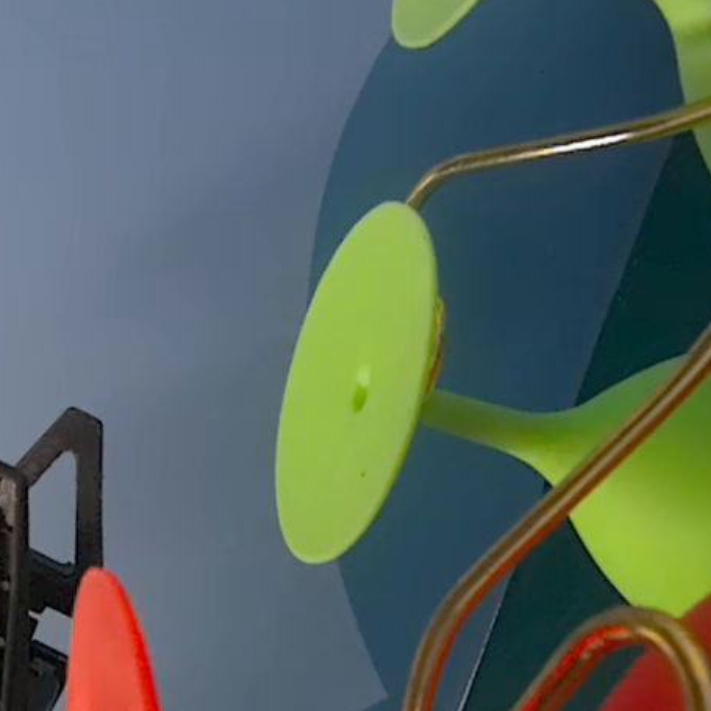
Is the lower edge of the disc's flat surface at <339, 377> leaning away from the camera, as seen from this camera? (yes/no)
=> No
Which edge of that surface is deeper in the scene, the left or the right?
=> The left edge
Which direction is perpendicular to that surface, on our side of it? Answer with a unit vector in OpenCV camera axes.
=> [-0.89, -0.26, -0.36]
